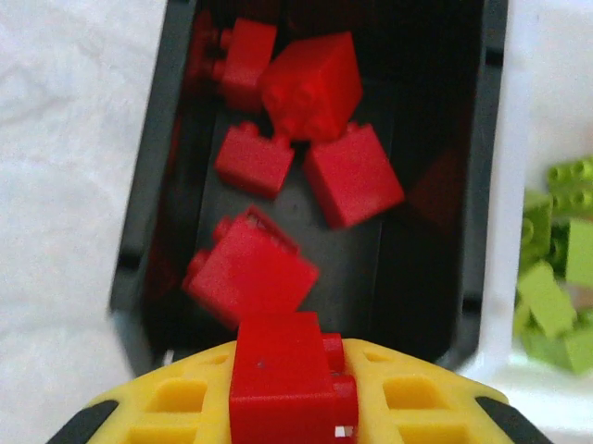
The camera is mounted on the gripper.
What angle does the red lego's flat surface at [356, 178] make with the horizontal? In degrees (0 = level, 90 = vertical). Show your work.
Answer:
Normal (right, down, forward): (0.12, -0.07, -0.99)
Up: (0.11, -0.08, -0.99)
Result: 1°.
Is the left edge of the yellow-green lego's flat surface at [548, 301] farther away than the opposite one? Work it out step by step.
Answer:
Normal (right, down, forward): (0.13, -0.06, -0.99)
Result: No.
